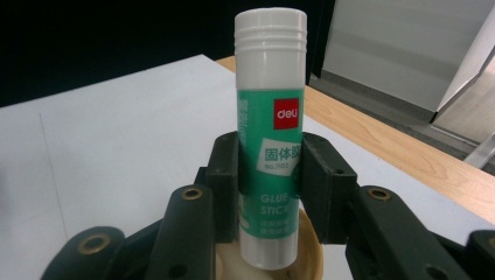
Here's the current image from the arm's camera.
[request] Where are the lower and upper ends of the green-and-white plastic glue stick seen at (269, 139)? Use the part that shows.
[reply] (270, 270) and (267, 8)
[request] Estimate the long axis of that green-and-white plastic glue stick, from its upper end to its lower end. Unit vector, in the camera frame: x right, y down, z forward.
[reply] (0.03, 0.98, 0.21)
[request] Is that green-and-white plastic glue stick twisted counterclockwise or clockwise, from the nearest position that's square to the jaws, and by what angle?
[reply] CCW by 2°
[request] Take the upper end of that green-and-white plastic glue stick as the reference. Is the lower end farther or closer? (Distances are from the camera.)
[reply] Farther
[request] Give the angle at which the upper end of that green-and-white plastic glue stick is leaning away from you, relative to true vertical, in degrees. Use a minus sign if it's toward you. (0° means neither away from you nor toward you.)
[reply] 28
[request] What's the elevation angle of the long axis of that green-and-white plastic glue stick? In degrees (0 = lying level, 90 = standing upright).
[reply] 61°
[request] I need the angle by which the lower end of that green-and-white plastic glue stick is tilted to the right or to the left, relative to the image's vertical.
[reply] Right by 1°
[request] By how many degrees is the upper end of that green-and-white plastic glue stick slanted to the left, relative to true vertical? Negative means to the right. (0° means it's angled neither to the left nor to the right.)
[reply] 8
